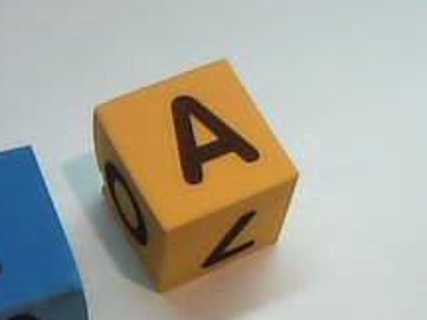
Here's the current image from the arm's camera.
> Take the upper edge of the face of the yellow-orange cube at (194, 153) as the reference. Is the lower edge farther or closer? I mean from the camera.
closer
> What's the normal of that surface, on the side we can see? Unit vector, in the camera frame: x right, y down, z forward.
[0.11, -0.51, -0.85]
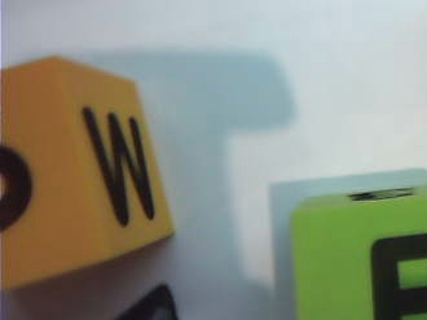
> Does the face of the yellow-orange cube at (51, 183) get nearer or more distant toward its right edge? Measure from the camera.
nearer
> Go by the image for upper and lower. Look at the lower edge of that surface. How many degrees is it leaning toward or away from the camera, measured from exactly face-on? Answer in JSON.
{"direction": "away", "degrees": 1}
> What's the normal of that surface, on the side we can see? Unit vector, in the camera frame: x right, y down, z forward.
[-0.22, -0.01, -0.98]
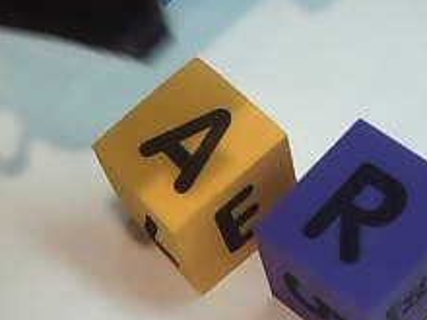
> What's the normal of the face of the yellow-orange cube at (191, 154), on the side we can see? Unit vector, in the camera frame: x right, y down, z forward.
[-0.21, -0.53, -0.82]
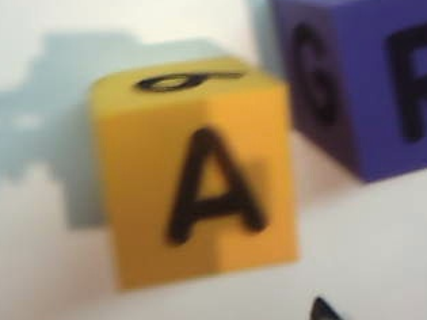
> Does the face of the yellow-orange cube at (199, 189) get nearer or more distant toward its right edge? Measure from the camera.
more distant
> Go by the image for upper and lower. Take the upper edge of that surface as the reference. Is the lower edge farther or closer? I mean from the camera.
farther
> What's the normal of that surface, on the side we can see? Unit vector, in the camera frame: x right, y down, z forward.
[0.22, 0.35, -0.91]
